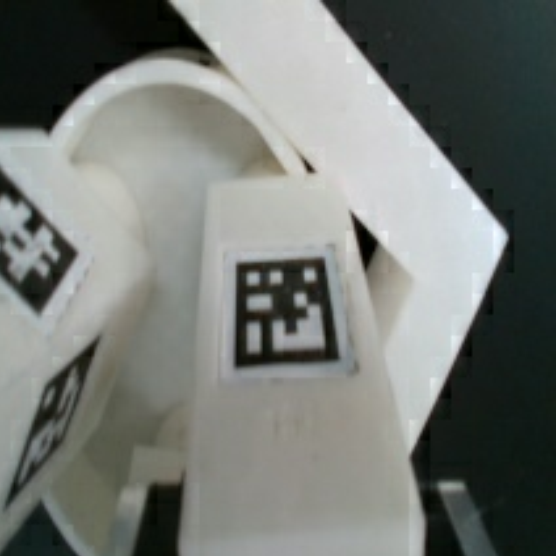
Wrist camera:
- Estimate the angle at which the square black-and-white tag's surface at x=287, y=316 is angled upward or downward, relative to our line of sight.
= up by 49°
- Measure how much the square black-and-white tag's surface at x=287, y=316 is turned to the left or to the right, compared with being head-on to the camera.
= 0°
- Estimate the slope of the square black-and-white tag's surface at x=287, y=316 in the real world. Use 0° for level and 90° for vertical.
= 73°
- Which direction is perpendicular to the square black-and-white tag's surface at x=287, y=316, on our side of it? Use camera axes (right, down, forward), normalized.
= x=-0.02, y=-0.79, z=-0.62
